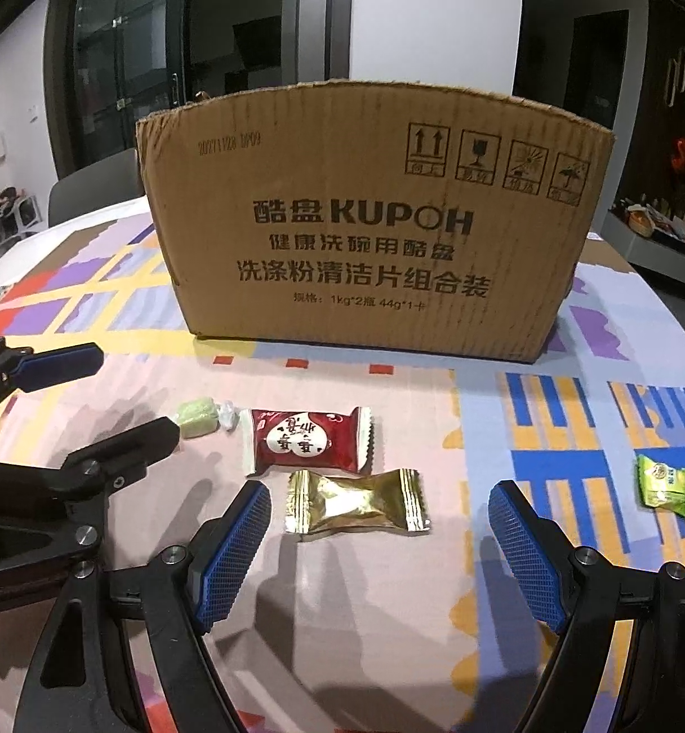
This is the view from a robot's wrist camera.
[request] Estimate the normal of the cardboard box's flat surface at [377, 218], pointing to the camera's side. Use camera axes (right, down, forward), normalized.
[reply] x=-0.16, y=0.73, z=-0.67
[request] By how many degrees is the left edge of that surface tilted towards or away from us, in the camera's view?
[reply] 6° away.
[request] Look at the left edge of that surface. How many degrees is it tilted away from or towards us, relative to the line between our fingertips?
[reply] 5° away.
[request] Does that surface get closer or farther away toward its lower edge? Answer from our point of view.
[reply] Farther away.
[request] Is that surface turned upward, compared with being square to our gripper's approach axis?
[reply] Nope.
